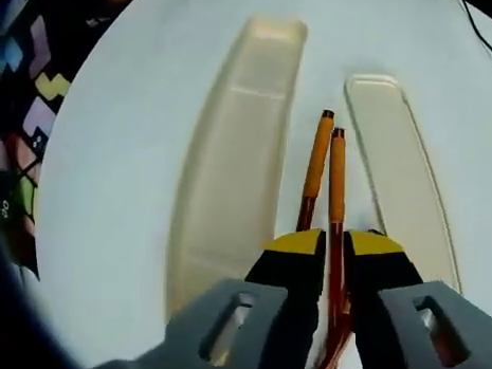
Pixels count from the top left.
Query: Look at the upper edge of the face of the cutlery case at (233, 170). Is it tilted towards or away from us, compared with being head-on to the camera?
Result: Away from us.
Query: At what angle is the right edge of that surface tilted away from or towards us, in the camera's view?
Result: Towards us by 9 degrees.
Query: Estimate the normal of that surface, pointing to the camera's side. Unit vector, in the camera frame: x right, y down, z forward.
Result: [-0.11, -0.23, -0.97]
